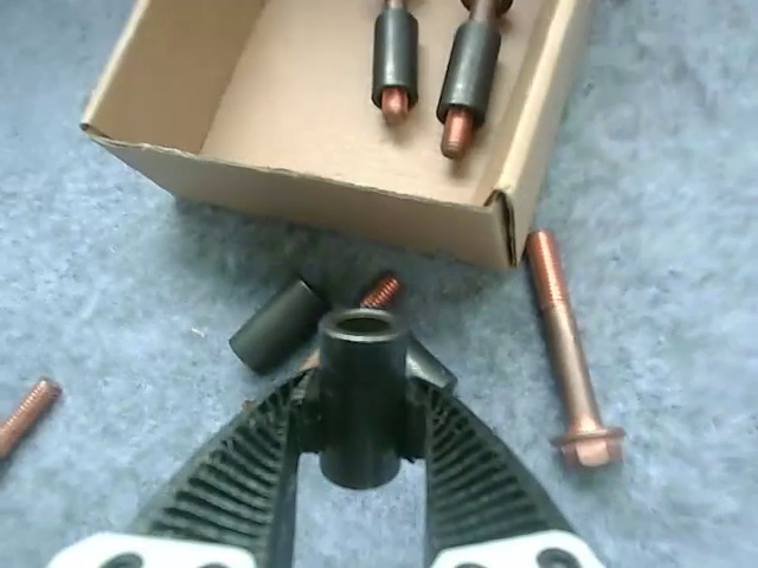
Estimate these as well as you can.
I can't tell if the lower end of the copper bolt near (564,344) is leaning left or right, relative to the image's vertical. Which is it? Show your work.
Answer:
Ends: lower (593,466); upper (538,231)
Result: right
